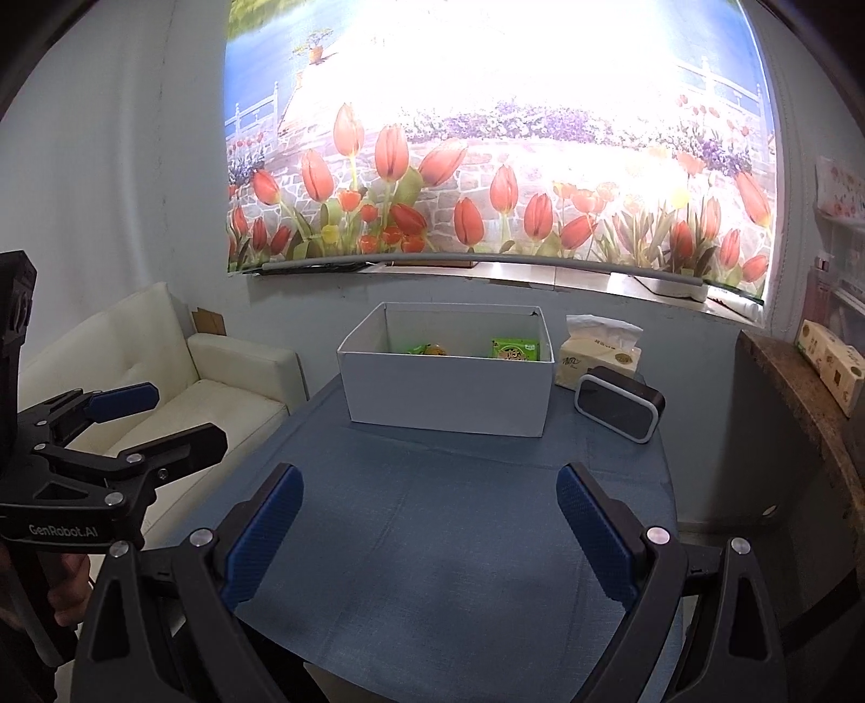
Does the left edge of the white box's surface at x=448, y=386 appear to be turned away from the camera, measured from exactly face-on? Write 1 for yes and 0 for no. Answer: 1
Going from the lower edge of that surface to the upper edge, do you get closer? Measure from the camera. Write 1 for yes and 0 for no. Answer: 1
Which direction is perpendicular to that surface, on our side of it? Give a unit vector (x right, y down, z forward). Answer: x=-0.18, y=0.45, z=-0.87
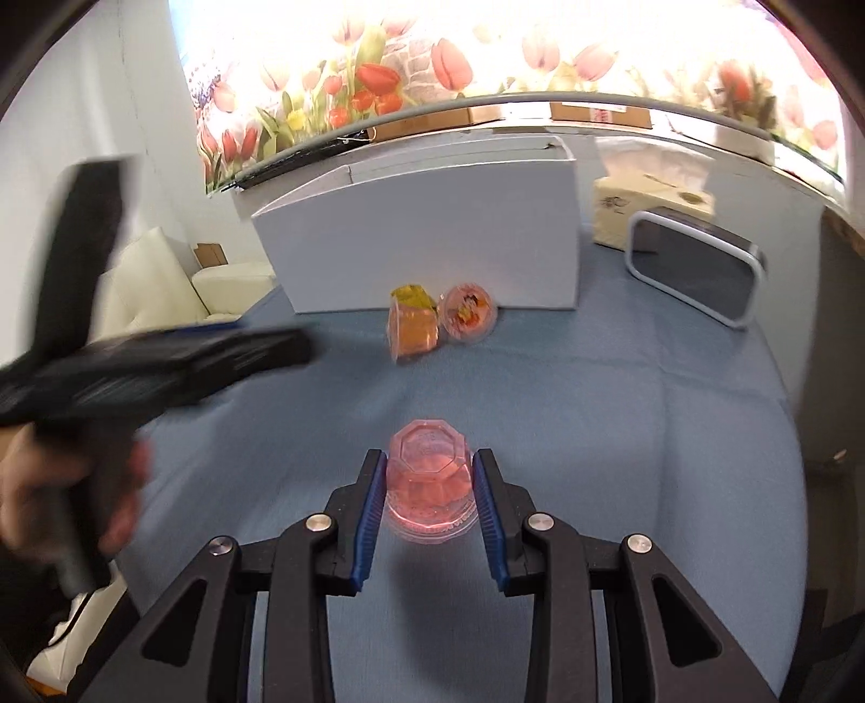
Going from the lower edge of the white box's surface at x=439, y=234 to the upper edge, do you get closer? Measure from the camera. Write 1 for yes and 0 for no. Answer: 1
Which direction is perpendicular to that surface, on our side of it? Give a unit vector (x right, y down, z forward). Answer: x=-0.26, y=0.66, z=-0.71
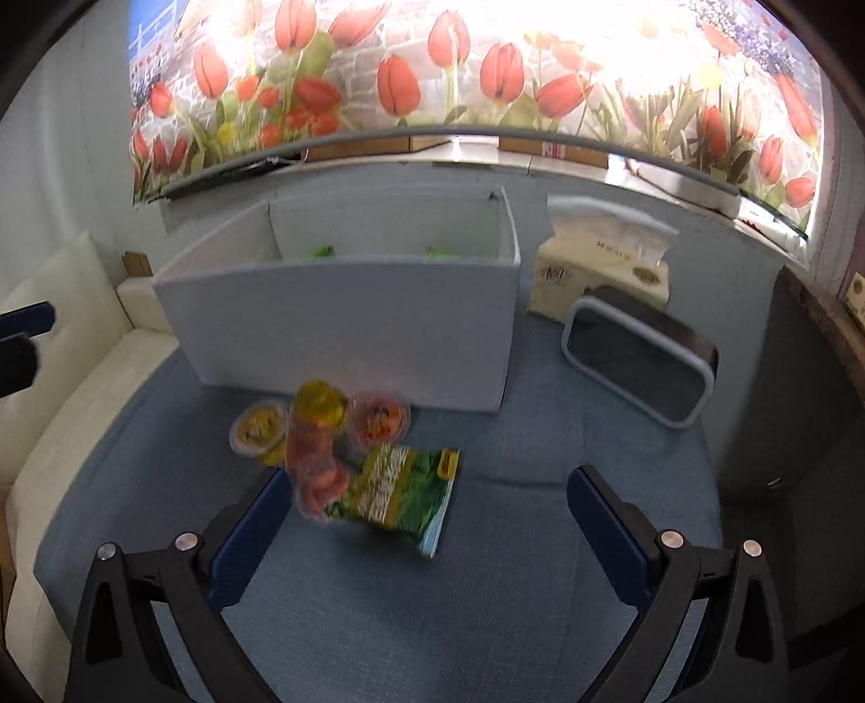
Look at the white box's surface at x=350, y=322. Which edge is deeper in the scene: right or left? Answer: The left edge
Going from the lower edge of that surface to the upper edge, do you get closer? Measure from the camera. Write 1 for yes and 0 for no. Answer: 1
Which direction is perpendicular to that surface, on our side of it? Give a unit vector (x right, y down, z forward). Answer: x=-0.12, y=0.64, z=-0.76
